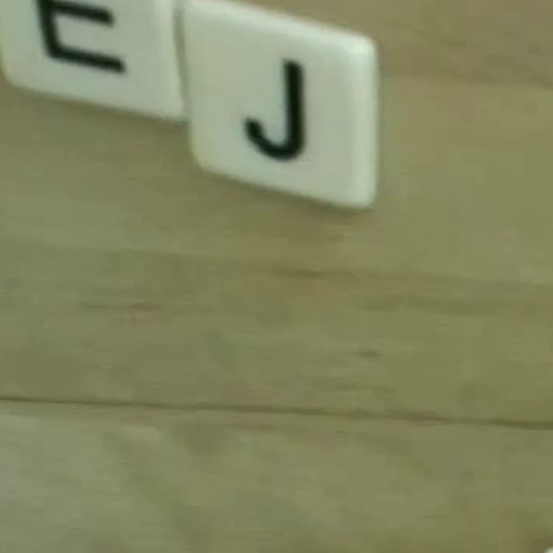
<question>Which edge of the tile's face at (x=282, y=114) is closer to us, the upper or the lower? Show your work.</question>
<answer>Normal (right, down, forward): x=-0.45, y=0.32, z=-0.83
Result: Upper.</answer>
